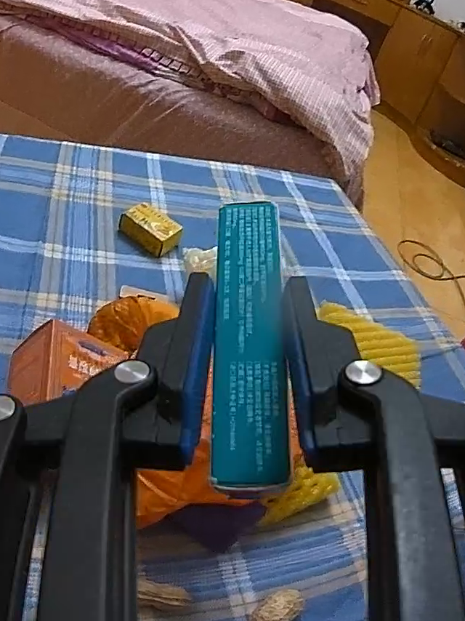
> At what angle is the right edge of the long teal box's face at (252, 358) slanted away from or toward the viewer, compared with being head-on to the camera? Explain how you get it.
Normal (right, down, forward): [-0.11, -0.51, -0.85]
Result: 5 degrees toward.
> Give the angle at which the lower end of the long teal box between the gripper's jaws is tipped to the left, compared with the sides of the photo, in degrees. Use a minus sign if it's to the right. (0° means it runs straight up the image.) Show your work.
Ends: lower (252, 495); upper (248, 201)
Result: -1
